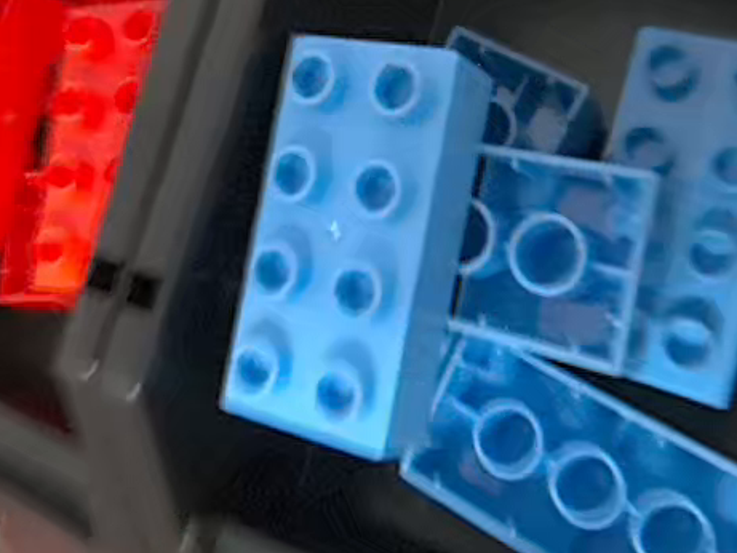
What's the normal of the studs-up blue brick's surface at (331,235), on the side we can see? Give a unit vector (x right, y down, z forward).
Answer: x=-0.34, y=-0.10, z=-0.93
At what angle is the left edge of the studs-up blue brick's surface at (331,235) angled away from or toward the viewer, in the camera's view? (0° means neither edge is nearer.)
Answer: Away by 22 degrees.
